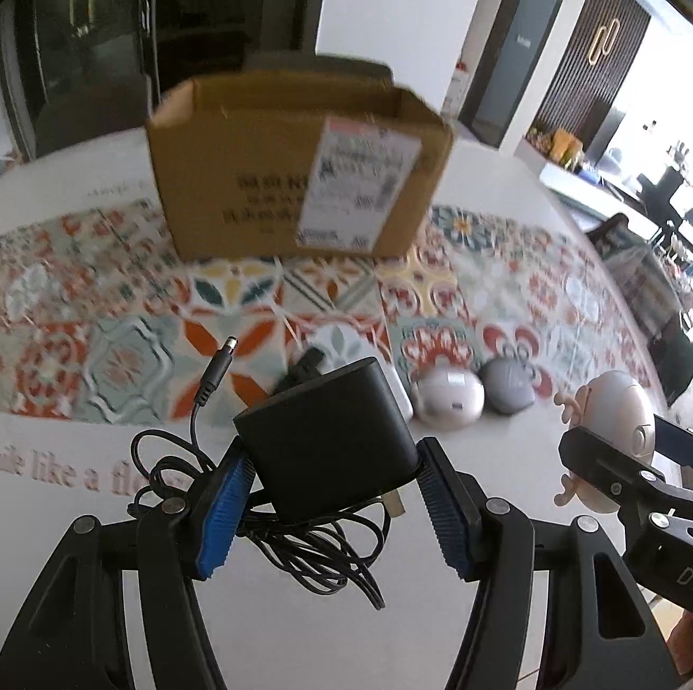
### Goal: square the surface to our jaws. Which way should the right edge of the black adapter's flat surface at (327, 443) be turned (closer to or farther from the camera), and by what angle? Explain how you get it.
Normal (right, down, forward): (0.02, -0.14, -0.99)
Line between the fingertips: (1.00, 0.01, 0.05)
Result: Turn it 2° farther from the camera.

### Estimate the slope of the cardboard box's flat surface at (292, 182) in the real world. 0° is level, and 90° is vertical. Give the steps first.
Normal (right, down, forward): (0.12, 0.87, -0.48)
Up: (0.17, -0.50, -0.85)
Result: 90°.

